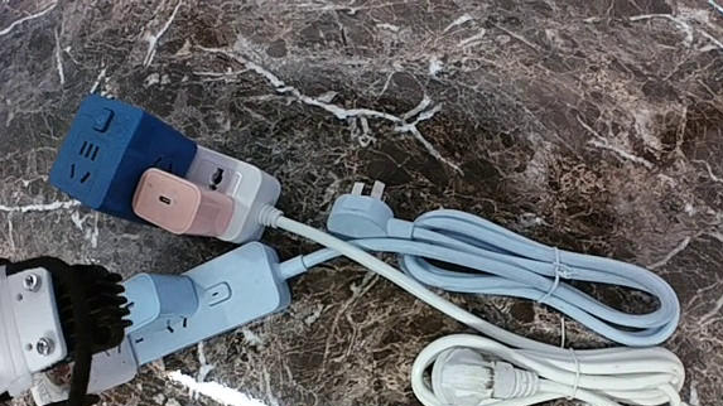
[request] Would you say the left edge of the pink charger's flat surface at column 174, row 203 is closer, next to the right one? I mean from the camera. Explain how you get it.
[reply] Normal (right, down, forward): x=-0.12, y=-0.12, z=-0.99
Result: No.
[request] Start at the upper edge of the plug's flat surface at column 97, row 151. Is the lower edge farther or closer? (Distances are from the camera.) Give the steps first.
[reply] Normal (right, down, forward): x=-0.19, y=-0.24, z=-0.95
Result: Closer.
